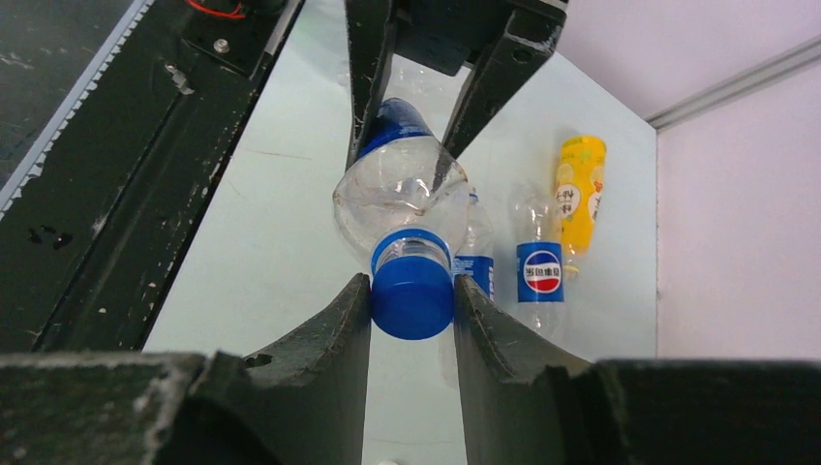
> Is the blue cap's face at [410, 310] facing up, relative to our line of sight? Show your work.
Normal (right, down, forward): [0.01, 0.45, -0.89]
Result: nope
